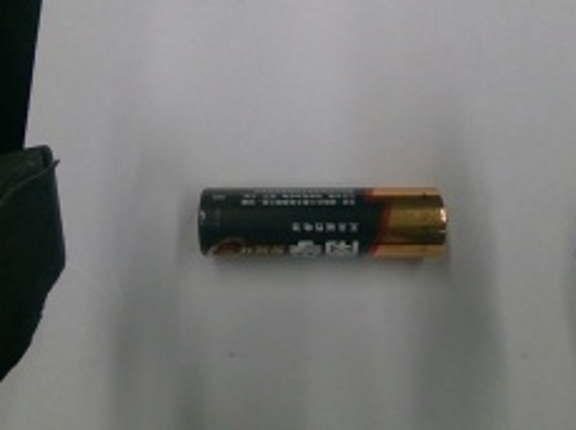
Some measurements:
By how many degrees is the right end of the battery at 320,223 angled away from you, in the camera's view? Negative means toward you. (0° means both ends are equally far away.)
3
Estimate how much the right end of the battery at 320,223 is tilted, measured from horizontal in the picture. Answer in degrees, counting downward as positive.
1
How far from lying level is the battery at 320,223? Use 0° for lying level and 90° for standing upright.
0°.
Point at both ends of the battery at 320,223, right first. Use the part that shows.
447,225 and 198,222
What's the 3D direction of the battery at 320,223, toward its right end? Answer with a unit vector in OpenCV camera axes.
(1.00, 0.01, -0.01)
